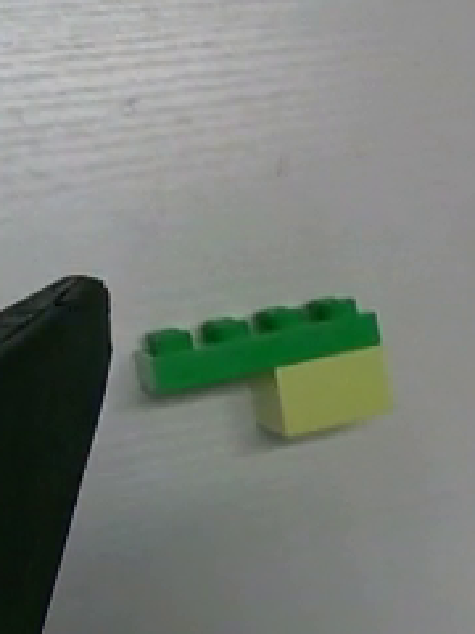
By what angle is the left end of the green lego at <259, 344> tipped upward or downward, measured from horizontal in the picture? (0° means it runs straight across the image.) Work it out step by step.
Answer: Ends: left <137, 374>; right <375, 316>
Result: 14 degrees down
